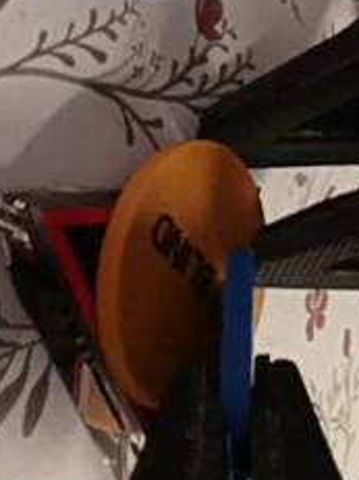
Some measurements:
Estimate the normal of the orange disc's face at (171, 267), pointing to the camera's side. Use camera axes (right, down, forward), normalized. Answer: x=0.77, y=-0.08, z=-0.63
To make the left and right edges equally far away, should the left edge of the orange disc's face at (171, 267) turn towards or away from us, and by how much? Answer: turn it away from us by 50°
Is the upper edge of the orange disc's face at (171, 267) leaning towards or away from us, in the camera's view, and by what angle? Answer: away from us by 5°
